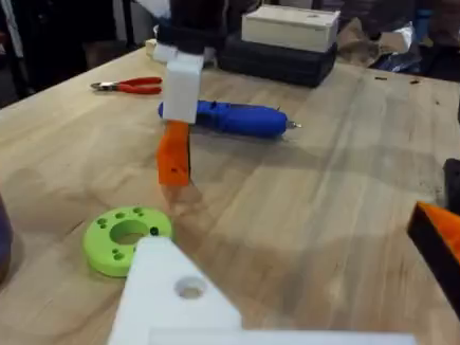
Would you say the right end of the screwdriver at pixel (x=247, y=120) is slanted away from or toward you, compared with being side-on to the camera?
toward me
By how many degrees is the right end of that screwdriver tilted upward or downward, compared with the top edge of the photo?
7 deg downward
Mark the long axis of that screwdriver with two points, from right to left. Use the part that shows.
(x=298, y=126) and (x=197, y=113)
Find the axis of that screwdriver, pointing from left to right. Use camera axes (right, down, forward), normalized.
x=0.97, y=0.15, z=-0.21
